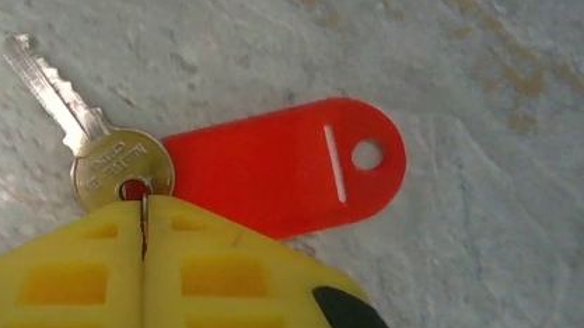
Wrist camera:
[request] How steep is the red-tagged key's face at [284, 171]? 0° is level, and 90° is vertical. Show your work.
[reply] Normal (right, down, forward): [0.22, 0.28, -0.93]
Up: [0.22, 0.32, -0.92]
Result: 3°
